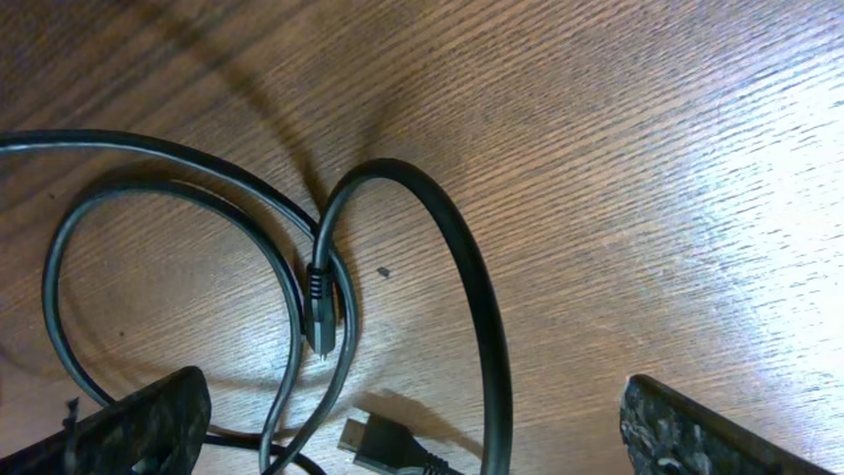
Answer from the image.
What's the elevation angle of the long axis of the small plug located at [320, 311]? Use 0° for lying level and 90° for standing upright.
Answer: 2°.
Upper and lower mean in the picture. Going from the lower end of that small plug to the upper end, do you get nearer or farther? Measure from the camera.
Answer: Nearer.
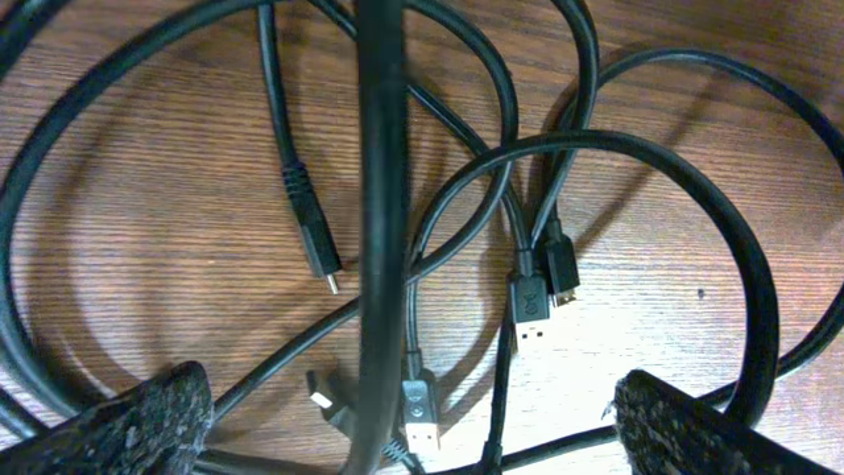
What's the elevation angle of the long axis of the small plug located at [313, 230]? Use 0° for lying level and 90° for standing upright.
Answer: 4°.
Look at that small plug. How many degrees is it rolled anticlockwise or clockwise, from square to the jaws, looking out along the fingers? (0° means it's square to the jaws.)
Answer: Anticlockwise by 19°.
